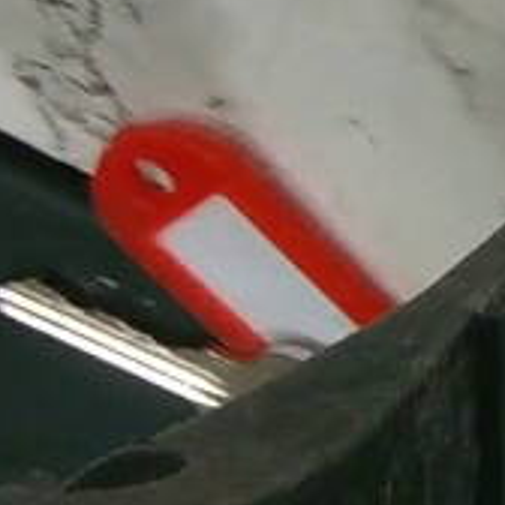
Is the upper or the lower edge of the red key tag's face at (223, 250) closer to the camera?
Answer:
upper
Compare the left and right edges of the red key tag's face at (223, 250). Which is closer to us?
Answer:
right
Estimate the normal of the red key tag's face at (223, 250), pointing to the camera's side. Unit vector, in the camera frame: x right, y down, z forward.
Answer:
x=-0.40, y=0.53, z=-0.75
